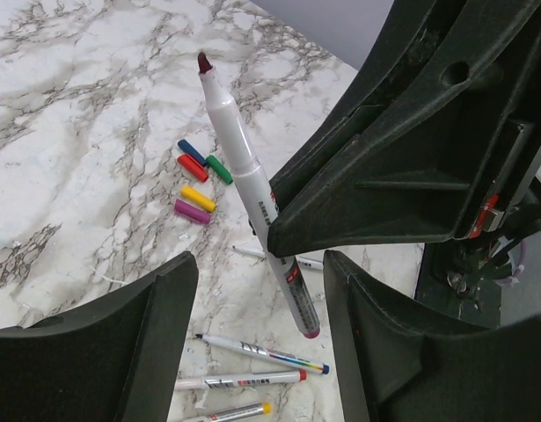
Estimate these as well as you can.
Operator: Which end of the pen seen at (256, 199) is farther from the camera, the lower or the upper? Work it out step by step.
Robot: Ends: upper (198, 54); lower (311, 338)
Axis, lower to upper (right, down, forward): (-0.29, -0.76, -0.59)
Result: Lower
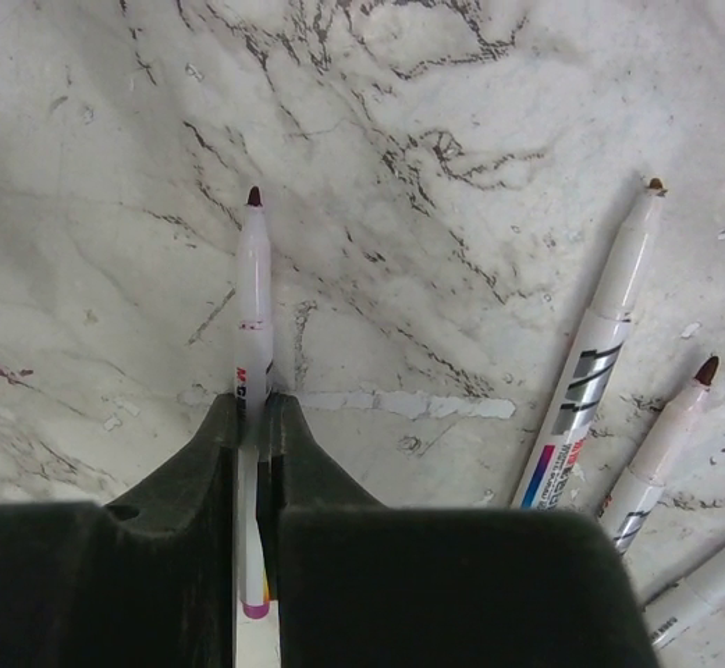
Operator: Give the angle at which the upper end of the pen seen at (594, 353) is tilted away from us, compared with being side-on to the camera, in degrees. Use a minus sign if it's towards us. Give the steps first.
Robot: Ends: upper (660, 179); lower (532, 514)
Axis, lower to upper (right, down, forward): (0.21, -0.93, -0.31)
Result: -15
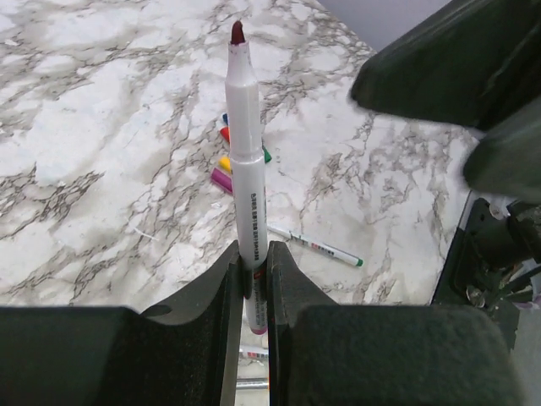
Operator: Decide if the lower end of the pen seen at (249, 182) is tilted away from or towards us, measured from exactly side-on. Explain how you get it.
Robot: Ends: lower (260, 333); upper (237, 21)
Axis, upper to lower (right, down, forward): (0.02, 0.78, 0.63)
Result: Away
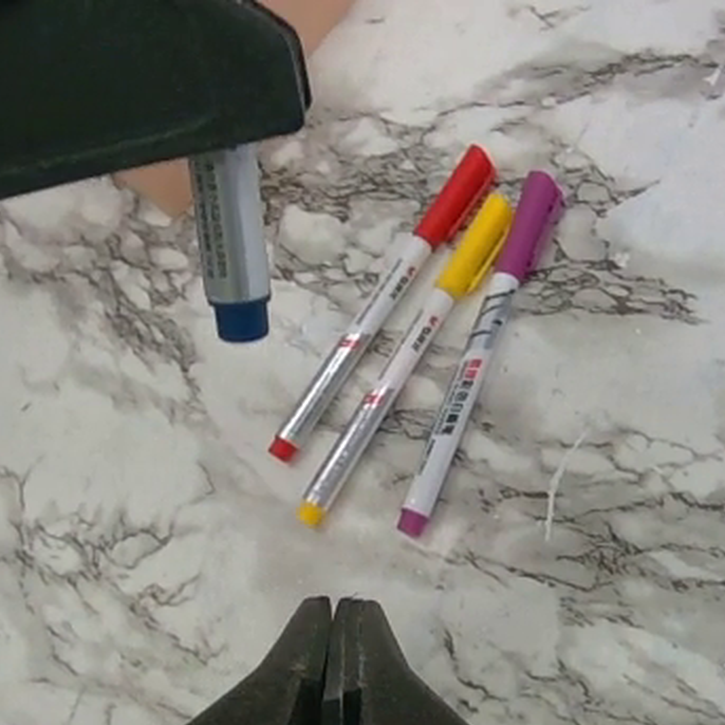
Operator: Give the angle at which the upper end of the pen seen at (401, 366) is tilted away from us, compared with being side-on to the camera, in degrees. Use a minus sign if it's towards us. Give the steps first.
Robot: Ends: upper (507, 201); lower (302, 521)
Axis, lower to upper (right, down, forward): (0.54, -0.83, 0.13)
Result: 9
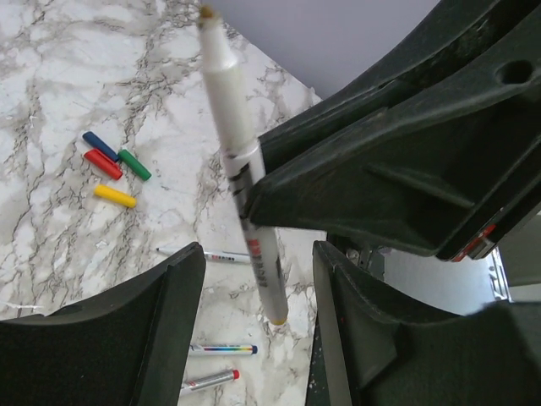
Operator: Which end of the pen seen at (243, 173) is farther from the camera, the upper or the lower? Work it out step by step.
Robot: Ends: upper (205, 5); lower (278, 325)
Axis, lower to upper (right, down, forward): (-0.12, -0.73, -0.67)
Result: Lower
